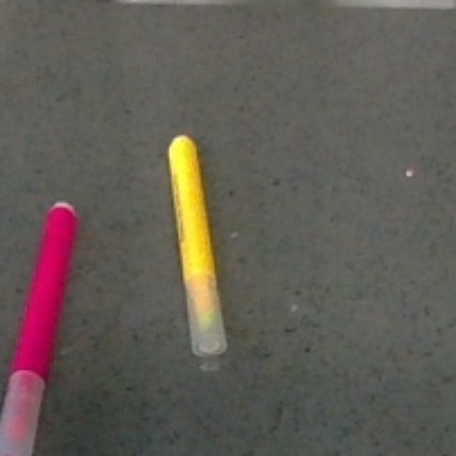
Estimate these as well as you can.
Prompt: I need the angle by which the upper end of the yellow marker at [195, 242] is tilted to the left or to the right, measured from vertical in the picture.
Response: Left by 8 deg.

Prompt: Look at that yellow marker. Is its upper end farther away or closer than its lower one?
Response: Farther away.

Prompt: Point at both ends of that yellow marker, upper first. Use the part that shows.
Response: [180, 136] and [210, 355]

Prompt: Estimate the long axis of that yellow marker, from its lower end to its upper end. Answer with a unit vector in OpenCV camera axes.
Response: (-0.14, -0.78, 0.61)

